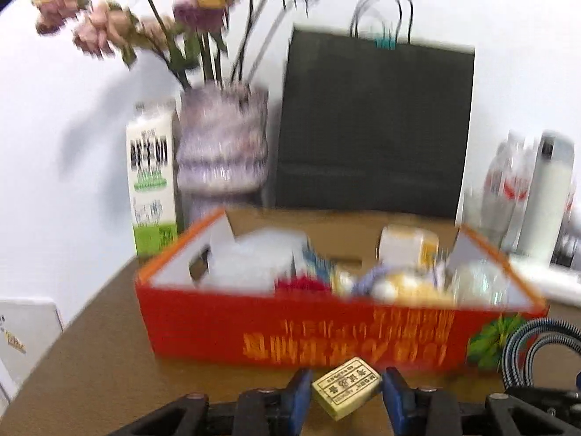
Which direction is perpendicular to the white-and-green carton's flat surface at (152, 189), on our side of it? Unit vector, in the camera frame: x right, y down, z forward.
(0.16, 0.25, -0.96)
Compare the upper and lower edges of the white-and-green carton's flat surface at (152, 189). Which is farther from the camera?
The lower edge.
